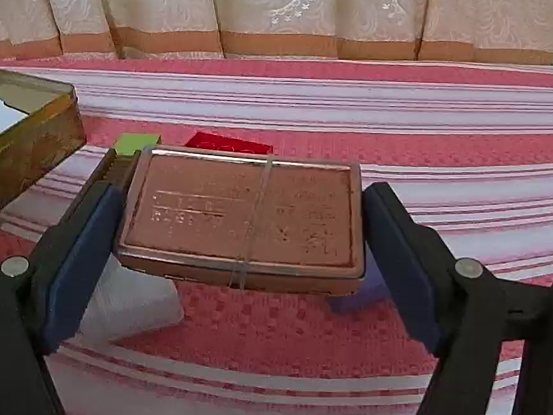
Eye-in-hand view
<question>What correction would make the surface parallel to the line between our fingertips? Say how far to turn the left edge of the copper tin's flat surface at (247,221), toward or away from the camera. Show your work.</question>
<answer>Normal (right, down, forward): [0.05, -0.52, -0.85]
Line between the fingertips: [1.00, -0.01, 0.10]
Result: Turn it toward the camera by 1°.</answer>
